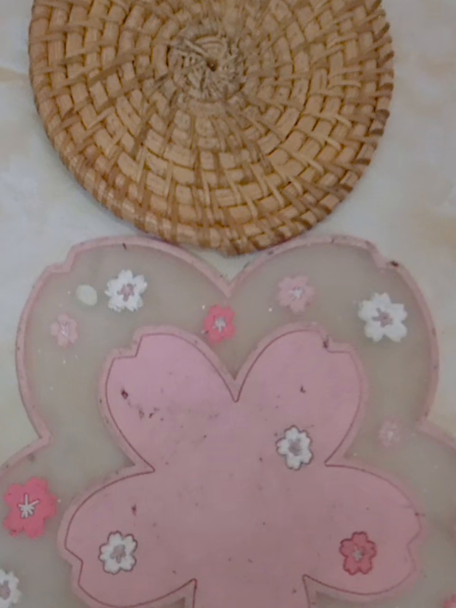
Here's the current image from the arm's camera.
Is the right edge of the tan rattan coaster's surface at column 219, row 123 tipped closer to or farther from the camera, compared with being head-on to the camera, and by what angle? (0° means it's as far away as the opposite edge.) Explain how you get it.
Normal (right, down, forward): x=0.26, y=-0.42, z=-0.87
Result: farther by 16 degrees

